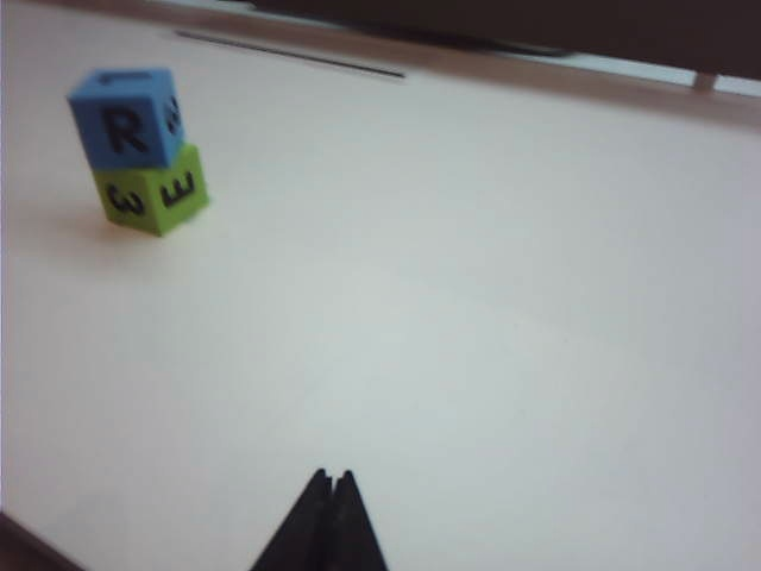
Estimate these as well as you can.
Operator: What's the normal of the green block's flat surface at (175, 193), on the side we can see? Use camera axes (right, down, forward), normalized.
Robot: x=0.90, y=0.28, z=-0.32
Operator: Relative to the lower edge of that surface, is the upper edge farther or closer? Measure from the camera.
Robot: closer
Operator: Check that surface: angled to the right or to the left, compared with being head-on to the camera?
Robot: right
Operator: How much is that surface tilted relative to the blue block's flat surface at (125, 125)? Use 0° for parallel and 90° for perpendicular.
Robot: 60°
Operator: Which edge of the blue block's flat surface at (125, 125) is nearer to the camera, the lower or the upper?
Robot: upper
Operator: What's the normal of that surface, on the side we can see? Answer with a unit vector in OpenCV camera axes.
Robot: x=0.08, y=0.65, z=-0.76
